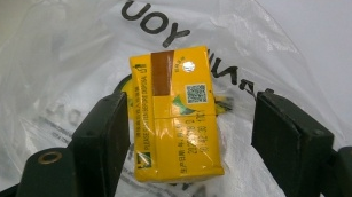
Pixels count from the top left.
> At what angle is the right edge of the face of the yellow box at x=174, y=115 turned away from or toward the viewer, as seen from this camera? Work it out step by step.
Normal (right, down, forward): (-0.08, -0.31, -0.95)
Result: toward by 5 degrees
